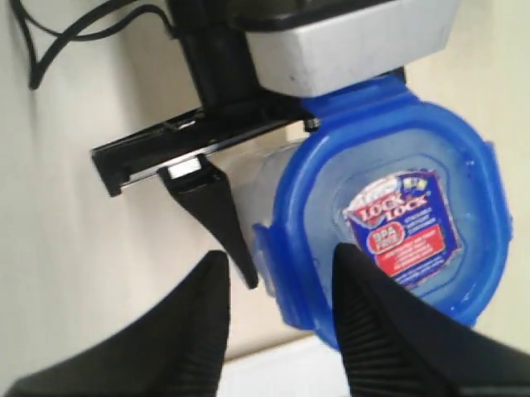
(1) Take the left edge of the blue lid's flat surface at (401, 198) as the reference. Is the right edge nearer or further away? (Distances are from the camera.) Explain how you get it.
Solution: Normal (right, down, forward): (0.36, 0.07, -0.93)
Result: Further away
